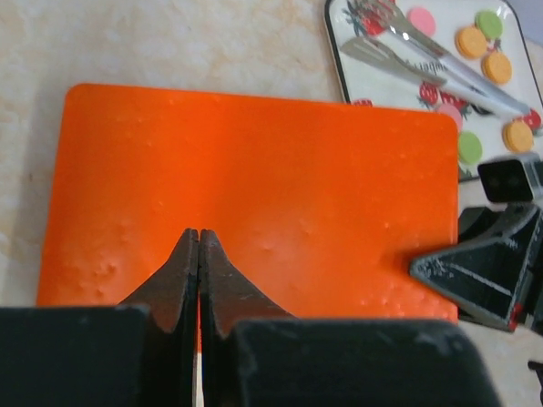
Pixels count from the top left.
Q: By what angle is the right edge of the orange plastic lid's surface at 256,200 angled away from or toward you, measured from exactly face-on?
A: 12 degrees away
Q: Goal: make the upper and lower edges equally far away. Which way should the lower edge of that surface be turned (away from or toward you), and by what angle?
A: turn it 8 degrees away from me
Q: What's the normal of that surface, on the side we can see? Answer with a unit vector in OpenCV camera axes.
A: (0.24, -0.12, -0.96)
